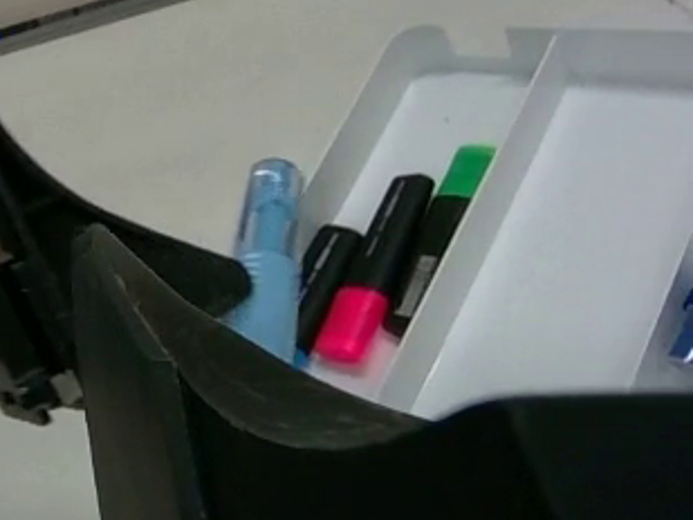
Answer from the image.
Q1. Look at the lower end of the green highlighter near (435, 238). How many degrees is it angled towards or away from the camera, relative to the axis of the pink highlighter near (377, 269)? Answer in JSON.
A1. {"direction": "none", "degrees": 0}

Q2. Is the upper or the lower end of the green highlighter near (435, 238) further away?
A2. The upper end

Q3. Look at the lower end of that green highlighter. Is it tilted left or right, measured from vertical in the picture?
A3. Left

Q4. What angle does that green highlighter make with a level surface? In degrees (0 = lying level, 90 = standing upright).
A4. 0 degrees

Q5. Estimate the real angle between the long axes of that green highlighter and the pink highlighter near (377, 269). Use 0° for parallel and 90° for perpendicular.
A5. 1 degree

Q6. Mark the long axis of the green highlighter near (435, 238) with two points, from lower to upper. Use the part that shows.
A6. (394, 334) and (476, 141)

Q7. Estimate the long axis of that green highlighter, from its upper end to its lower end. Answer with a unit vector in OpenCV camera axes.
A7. (-0.37, 0.82, -0.44)

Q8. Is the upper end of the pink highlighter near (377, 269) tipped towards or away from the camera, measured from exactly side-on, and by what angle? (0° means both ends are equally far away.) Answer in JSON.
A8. {"direction": "away", "degrees": 27}

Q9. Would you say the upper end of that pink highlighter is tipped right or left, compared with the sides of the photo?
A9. Right

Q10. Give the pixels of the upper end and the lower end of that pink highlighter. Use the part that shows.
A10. (418, 173) and (335, 365)

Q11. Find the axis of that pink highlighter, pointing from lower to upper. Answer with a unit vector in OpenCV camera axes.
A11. (0.36, -0.82, 0.44)

